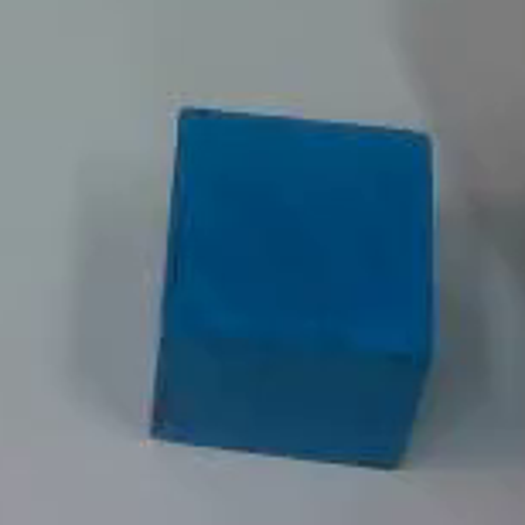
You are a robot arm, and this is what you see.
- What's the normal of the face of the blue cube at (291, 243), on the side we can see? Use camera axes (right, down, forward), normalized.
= x=0.10, y=-0.49, z=-0.87
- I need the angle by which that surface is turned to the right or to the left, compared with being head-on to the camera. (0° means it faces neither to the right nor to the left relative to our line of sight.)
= 7° right.
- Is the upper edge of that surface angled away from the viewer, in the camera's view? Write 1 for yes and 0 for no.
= 1
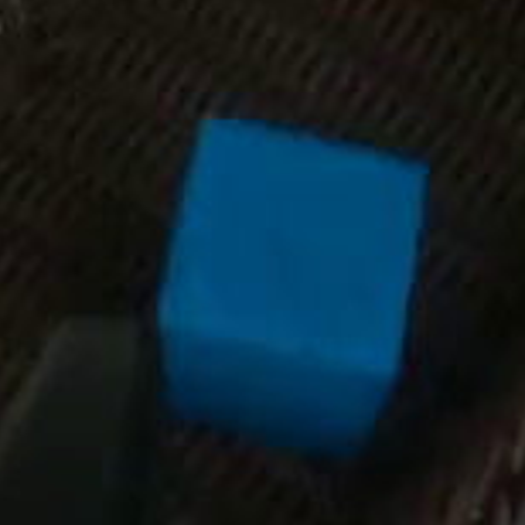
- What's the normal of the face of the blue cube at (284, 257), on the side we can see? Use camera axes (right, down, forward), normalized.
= x=0.14, y=-0.40, z=-0.90
